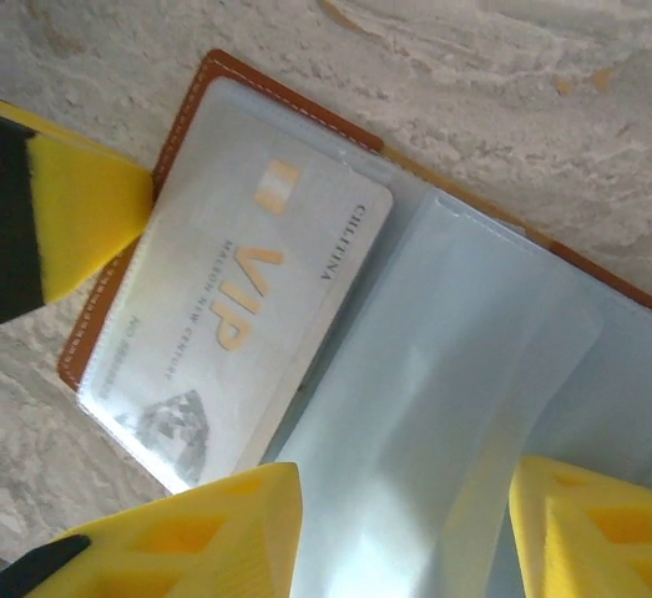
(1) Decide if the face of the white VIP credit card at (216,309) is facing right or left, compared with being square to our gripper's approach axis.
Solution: left
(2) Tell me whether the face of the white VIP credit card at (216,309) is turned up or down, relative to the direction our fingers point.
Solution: up
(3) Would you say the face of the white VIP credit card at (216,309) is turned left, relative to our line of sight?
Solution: yes
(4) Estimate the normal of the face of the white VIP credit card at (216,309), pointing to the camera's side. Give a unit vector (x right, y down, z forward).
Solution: [-0.50, -0.02, -0.87]
